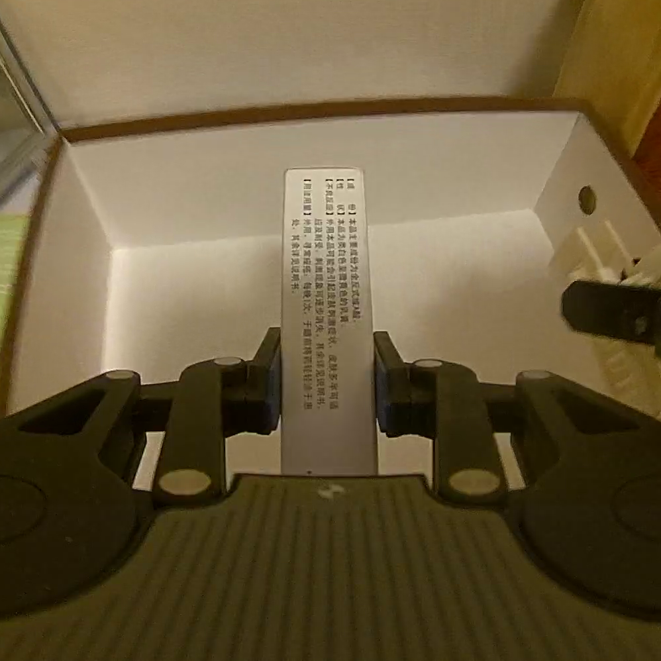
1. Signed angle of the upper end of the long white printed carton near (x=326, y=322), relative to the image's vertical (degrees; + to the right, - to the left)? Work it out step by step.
Ends: upper (x=323, y=167); lower (x=329, y=475)
Result: -1
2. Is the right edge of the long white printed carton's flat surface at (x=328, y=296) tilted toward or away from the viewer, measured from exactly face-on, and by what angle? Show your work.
Normal (right, down, forward): (0.00, -0.23, -0.97)
Result: 0 degrees.
